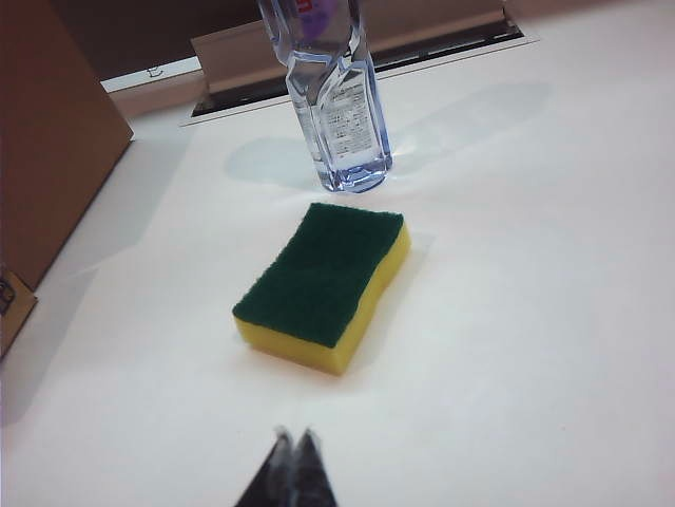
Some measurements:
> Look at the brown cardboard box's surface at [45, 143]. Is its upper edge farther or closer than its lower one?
Farther.
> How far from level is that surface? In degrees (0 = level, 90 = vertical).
90 degrees.
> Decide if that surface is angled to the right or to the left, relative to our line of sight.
To the right.
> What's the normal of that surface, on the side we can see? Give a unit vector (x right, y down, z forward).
[0.97, -0.13, -0.21]
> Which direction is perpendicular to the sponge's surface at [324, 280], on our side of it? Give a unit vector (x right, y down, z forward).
[-0.23, -0.68, -0.70]
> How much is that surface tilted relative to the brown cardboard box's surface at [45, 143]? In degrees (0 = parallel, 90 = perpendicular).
89 degrees.
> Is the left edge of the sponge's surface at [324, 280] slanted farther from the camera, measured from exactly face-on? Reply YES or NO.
YES
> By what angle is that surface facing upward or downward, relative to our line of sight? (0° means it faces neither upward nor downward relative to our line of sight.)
41 degrees upward.
